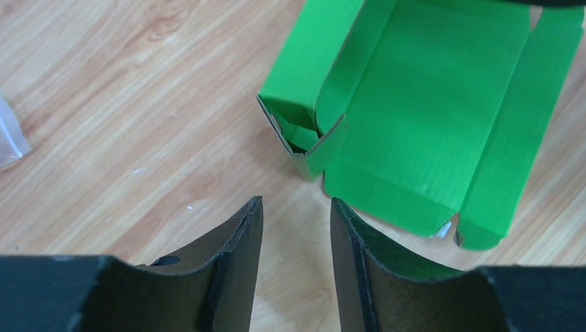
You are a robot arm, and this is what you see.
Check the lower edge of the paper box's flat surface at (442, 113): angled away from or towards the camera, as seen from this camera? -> towards the camera
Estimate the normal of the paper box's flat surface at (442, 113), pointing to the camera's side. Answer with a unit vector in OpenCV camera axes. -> [-0.08, -0.15, -0.99]
